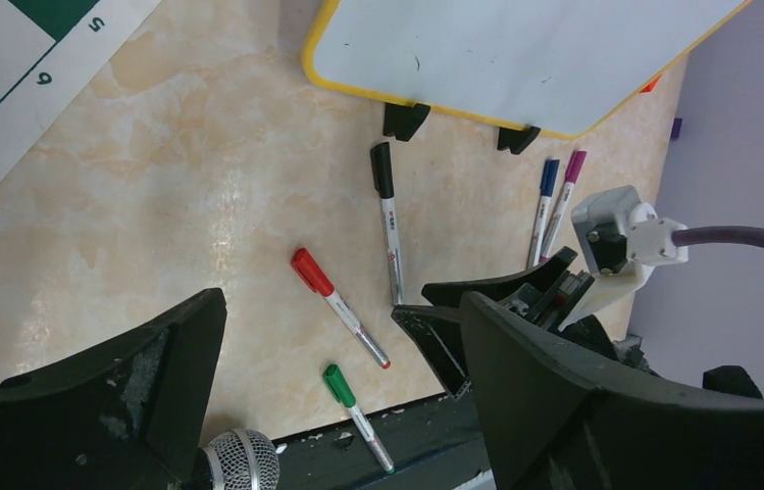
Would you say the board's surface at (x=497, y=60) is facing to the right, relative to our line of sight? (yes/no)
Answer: yes
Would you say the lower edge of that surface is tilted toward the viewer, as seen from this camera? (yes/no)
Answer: no
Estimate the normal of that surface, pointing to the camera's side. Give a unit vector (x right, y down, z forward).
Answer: [0.38, 0.84, -0.39]
